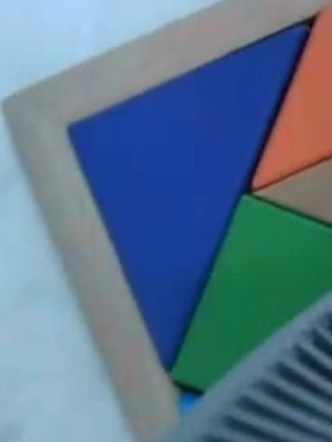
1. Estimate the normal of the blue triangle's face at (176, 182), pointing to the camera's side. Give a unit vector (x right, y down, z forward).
[-0.40, 0.04, -0.91]
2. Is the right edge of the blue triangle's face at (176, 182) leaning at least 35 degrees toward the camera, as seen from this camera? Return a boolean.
False
